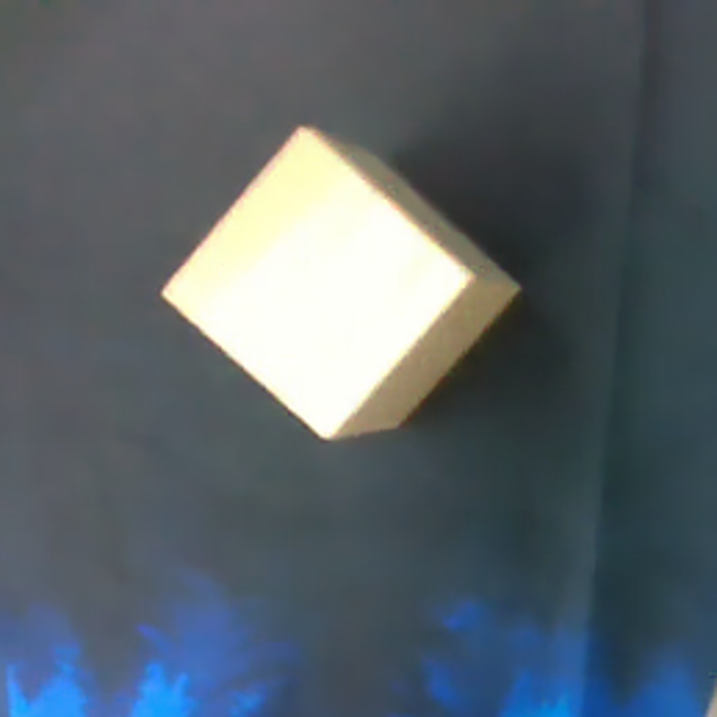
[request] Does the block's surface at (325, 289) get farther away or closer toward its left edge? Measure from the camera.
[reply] Farther away
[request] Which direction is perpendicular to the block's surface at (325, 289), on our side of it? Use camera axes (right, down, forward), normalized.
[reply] [-0.33, 0.03, -0.94]
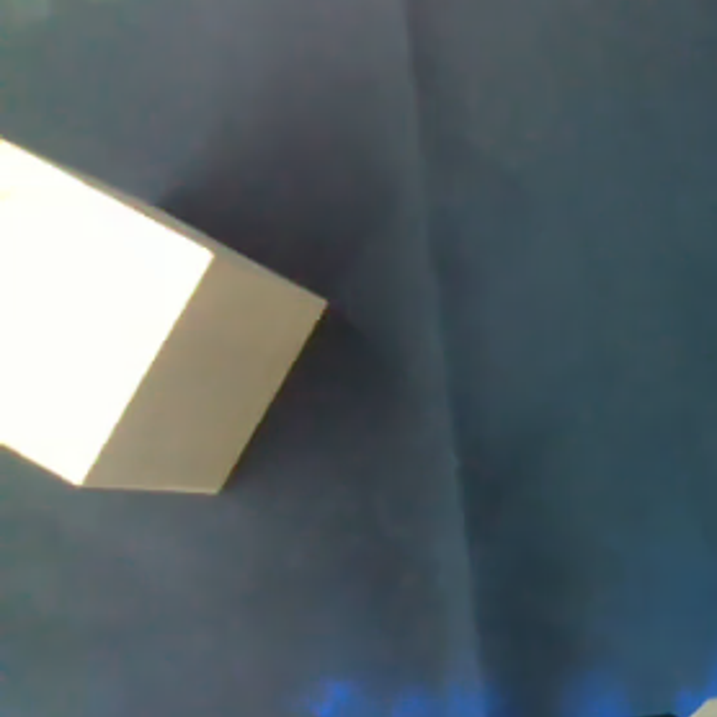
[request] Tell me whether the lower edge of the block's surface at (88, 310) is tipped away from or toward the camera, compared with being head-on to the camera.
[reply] Toward
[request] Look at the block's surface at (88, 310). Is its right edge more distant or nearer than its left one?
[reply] Nearer
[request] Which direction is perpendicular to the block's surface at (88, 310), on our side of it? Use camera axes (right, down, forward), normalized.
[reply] [-0.36, -0.14, -0.92]
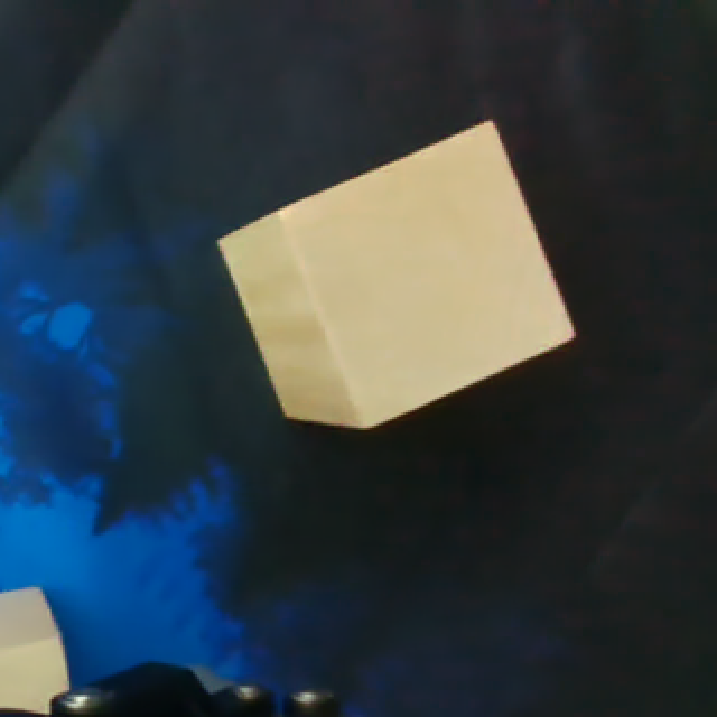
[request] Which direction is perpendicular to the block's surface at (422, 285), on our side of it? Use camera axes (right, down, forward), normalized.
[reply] [0.37, -0.02, -0.93]
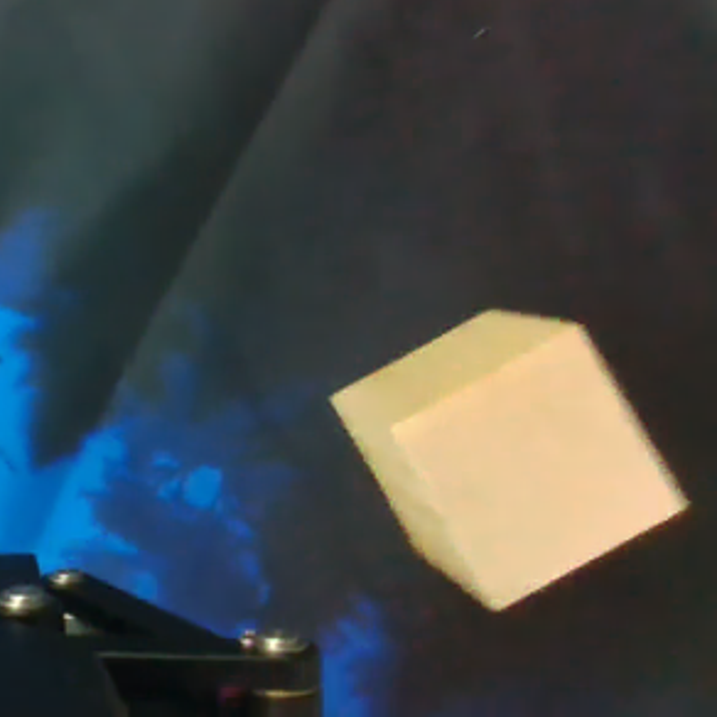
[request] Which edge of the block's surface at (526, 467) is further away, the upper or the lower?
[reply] Lower
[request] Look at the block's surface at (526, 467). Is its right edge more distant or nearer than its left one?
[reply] More distant
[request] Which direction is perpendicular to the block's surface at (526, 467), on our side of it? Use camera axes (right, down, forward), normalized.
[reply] [0.23, 0.13, -0.96]
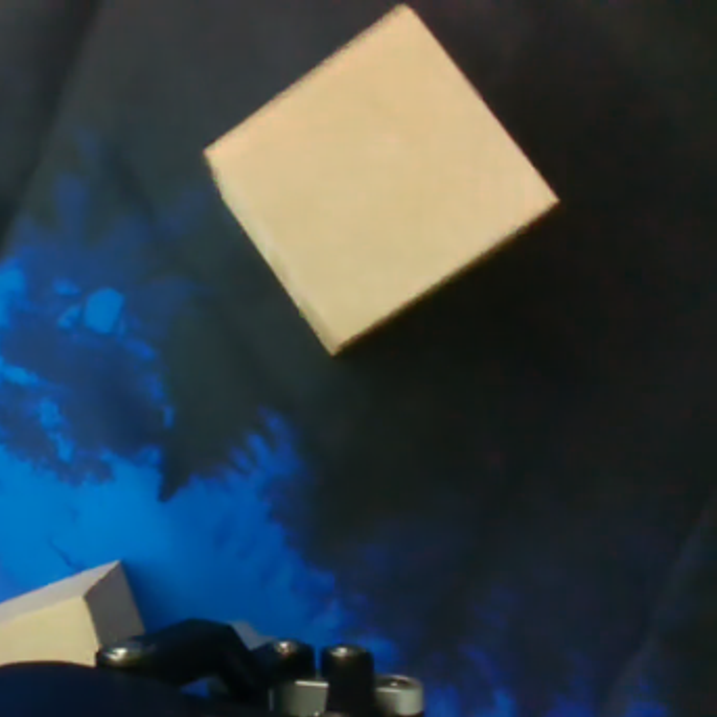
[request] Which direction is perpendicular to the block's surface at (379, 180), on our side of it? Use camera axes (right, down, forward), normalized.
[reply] [0.05, -0.04, -1.00]
